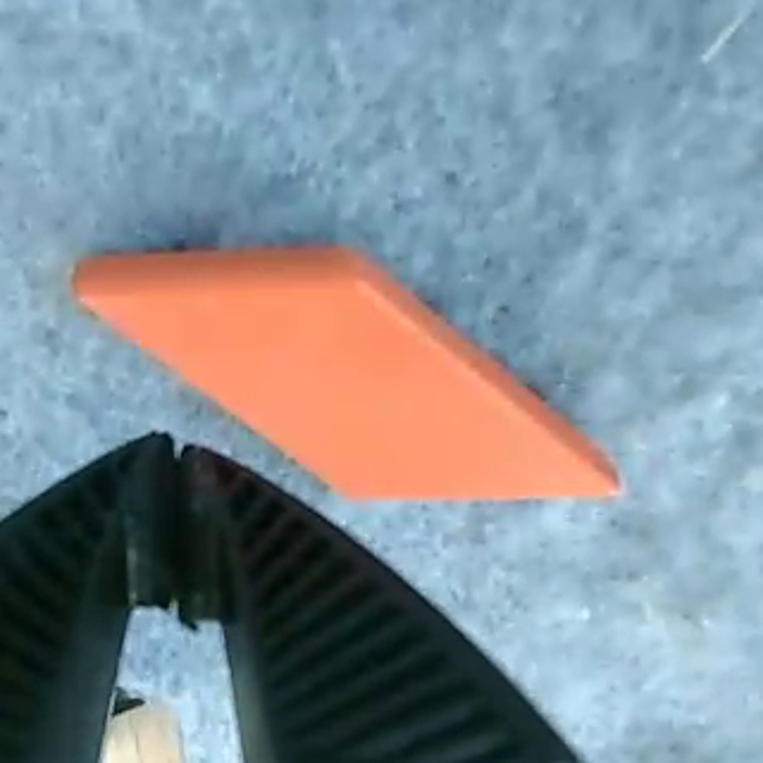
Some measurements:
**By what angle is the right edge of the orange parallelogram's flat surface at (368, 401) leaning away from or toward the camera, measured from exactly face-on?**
away by 2°

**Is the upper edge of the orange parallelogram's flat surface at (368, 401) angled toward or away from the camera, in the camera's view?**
toward

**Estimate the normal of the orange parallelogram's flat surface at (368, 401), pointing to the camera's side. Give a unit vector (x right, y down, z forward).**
x=0.05, y=0.55, z=-0.84

